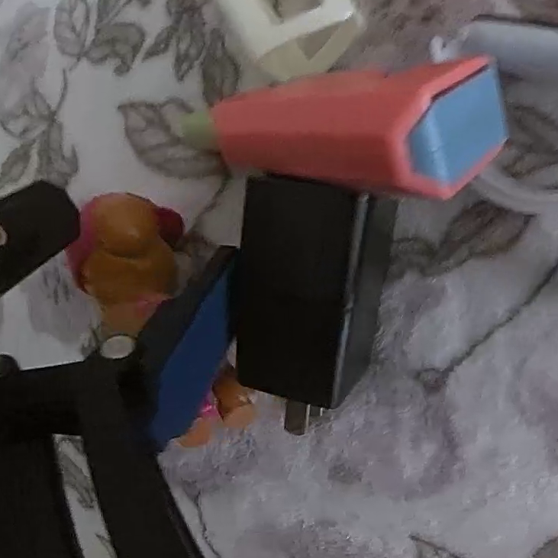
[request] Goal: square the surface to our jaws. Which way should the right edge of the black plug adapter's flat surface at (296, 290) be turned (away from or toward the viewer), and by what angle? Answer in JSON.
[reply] {"turn": "away", "degrees": 12}
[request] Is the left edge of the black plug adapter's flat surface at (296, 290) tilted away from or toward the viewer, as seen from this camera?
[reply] Away.
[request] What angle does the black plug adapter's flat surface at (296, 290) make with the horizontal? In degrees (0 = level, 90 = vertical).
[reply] 11°.
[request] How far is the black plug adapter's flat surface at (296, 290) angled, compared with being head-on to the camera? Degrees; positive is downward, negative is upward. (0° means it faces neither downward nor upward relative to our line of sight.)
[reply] 18
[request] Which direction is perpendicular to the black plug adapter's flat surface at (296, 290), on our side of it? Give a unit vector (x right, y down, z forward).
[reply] (-0.44, 0.25, -0.86)
